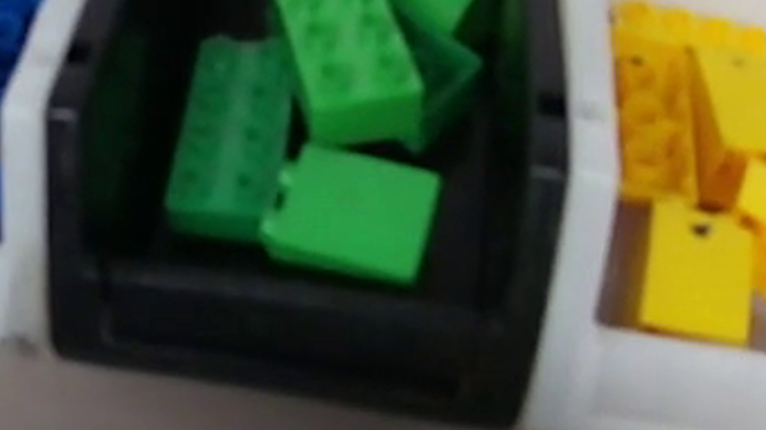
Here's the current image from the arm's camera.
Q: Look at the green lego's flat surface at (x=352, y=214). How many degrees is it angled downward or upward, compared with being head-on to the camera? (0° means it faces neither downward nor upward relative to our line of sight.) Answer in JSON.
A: {"direction": "up", "degrees": 30}
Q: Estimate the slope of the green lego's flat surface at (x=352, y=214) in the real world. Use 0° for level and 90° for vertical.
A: 2 degrees
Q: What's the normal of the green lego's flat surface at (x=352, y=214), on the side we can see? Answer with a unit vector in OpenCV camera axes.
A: (0.04, -0.51, -0.86)
